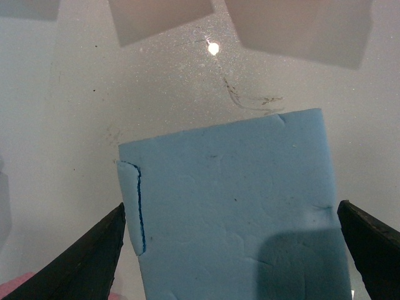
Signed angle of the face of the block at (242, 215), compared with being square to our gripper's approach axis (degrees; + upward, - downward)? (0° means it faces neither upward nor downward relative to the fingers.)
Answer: 32
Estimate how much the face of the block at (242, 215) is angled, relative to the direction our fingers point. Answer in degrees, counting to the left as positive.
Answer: 6
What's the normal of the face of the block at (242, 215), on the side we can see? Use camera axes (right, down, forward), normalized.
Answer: [-0.08, -0.05, -1.00]
